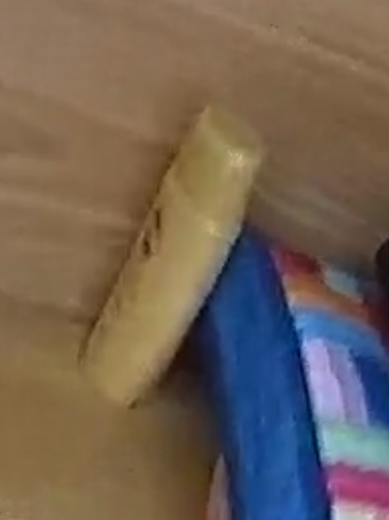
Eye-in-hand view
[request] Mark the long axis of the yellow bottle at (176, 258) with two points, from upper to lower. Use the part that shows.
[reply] (237, 116) and (107, 397)
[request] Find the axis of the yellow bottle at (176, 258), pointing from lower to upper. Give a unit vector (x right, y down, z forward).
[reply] x=0.41, y=-0.82, z=-0.41
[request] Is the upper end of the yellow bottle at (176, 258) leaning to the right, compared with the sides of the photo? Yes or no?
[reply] Yes
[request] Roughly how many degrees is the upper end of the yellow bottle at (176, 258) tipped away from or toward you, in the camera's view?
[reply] 25 degrees toward me
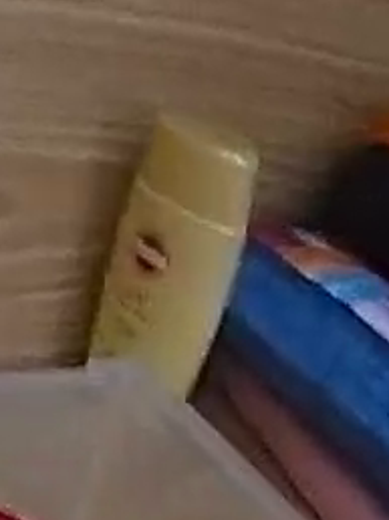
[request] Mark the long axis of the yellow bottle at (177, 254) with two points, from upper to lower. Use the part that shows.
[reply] (214, 126) and (137, 382)
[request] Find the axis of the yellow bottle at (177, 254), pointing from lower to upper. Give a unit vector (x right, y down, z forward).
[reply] x=0.30, y=-0.90, z=-0.30
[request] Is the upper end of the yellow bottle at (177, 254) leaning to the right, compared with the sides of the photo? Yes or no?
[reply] Yes
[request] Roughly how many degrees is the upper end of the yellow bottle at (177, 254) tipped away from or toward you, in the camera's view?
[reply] 18 degrees toward me
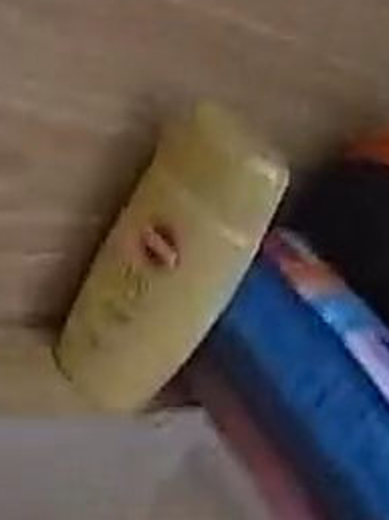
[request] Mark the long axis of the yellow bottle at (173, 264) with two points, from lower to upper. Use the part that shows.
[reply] (91, 402) and (249, 124)
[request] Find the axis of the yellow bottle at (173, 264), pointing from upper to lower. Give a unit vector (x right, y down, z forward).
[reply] x=-0.49, y=0.80, z=0.34
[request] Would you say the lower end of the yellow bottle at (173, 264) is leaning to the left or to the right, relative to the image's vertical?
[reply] To the left
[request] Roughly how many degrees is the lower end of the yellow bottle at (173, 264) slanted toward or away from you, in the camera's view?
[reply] 21 degrees away from me
